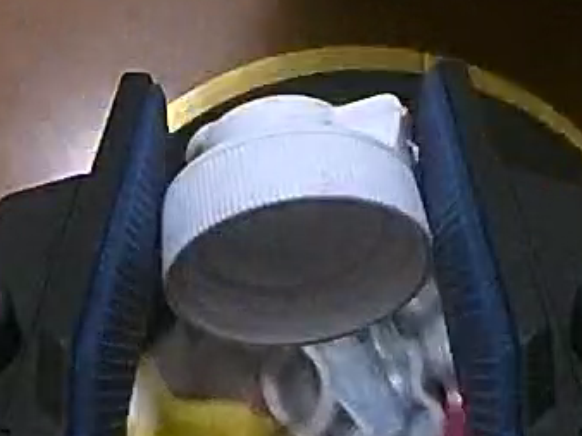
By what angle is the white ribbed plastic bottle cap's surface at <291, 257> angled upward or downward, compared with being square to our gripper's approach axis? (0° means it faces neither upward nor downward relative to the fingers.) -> 18° downward.
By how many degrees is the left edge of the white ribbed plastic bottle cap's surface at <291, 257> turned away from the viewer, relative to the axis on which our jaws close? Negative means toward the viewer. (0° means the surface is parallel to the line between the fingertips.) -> -3
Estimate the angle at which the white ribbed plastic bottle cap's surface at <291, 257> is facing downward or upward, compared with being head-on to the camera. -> 56° downward.
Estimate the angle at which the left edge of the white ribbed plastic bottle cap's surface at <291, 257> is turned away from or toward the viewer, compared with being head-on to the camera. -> 8° toward the viewer.
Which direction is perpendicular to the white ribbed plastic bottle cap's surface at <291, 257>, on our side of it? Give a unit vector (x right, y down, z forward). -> x=0.08, y=0.81, z=-0.58
